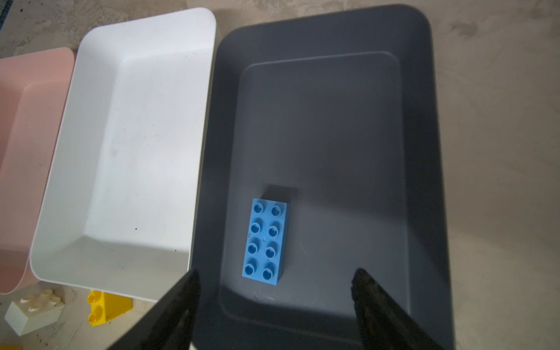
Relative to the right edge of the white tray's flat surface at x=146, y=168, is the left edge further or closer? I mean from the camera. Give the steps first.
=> Normal (right, down, forward): (-0.20, -0.17, -0.96)
Result: further
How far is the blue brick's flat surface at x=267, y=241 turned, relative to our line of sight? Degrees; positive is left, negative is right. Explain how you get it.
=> Normal (right, down, forward): (-0.24, -0.15, -0.96)
Result: 18
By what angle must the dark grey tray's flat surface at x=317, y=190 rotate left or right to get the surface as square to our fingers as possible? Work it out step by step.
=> Normal (right, down, forward): (-0.19, -0.17, -0.97)
Fingers: (-0.02, -0.46, 0.89)
Result: turn it right by 16 deg
